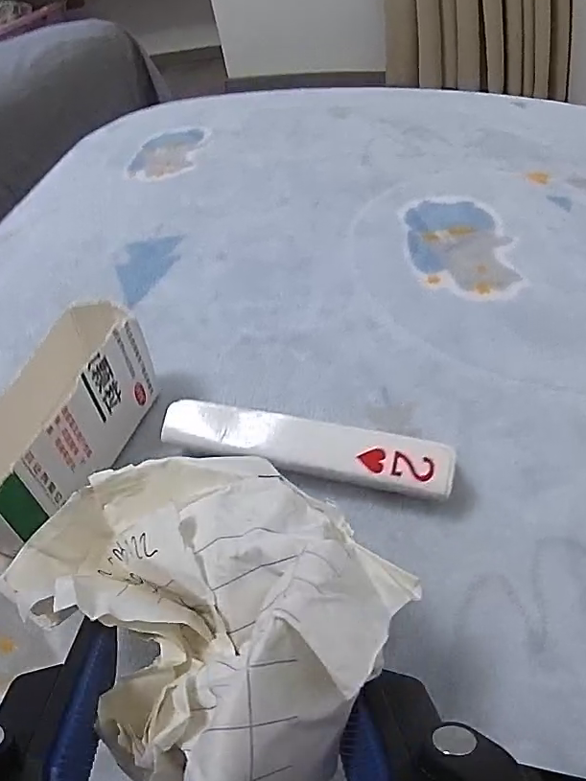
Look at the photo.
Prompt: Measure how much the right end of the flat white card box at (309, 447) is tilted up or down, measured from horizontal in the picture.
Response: down by 12°

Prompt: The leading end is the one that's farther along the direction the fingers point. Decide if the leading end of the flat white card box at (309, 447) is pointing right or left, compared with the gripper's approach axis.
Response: left

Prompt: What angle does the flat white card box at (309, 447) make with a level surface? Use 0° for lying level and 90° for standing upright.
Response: 0°

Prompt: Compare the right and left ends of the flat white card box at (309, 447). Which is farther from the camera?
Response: the left end

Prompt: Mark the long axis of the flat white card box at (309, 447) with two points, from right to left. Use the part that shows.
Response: (454, 479) and (163, 417)

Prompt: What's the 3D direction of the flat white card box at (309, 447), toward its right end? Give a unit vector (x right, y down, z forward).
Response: [0.95, 0.17, -0.27]

